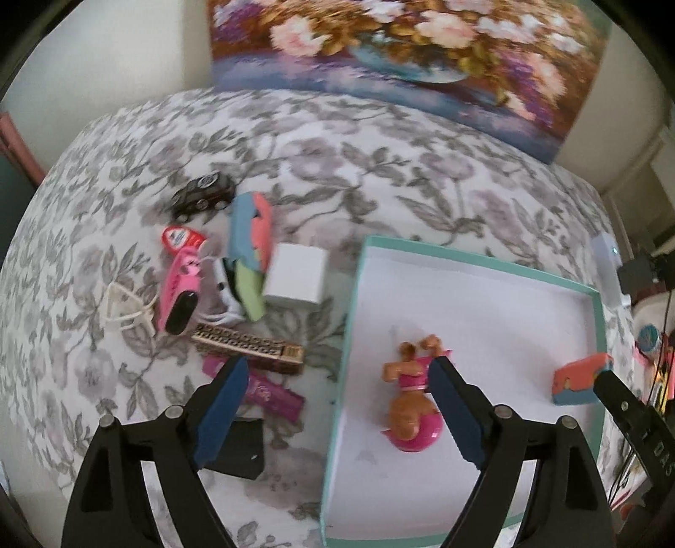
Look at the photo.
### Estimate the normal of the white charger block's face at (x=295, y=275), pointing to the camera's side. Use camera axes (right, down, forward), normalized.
[0.07, -0.39, -0.92]

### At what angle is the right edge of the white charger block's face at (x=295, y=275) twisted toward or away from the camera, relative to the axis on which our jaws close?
3° away from the camera

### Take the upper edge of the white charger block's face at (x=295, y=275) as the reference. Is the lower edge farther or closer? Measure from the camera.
closer

